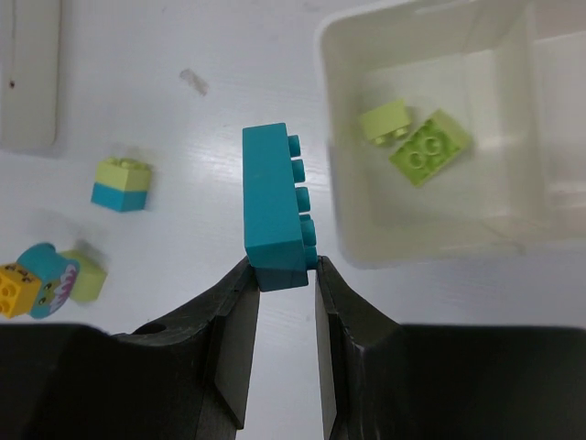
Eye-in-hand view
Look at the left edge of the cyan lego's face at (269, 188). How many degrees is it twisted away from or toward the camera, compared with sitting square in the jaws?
Away by 6°.
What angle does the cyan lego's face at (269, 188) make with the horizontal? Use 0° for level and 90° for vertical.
45°.
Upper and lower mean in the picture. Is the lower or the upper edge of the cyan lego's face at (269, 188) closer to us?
Lower.
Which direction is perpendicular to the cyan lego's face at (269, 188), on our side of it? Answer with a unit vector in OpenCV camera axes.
(-0.12, -0.62, -0.77)
